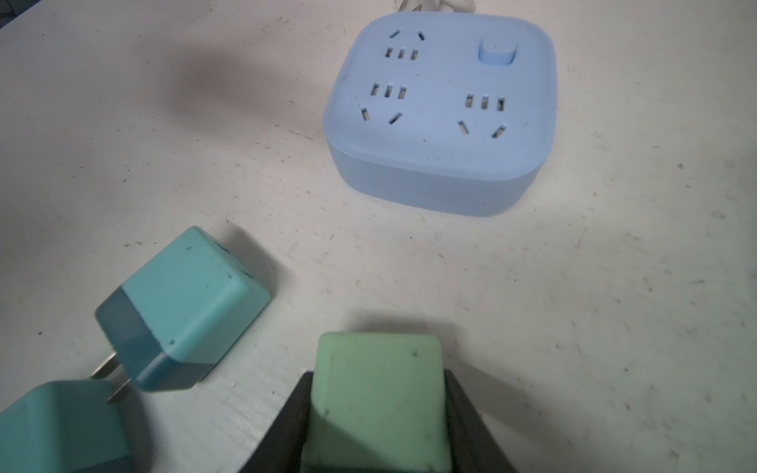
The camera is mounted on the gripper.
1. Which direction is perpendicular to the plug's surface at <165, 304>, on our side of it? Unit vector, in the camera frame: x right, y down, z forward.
[-0.07, -0.42, -0.91]
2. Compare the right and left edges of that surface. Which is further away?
the left edge
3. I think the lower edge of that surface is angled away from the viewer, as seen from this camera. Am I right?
no
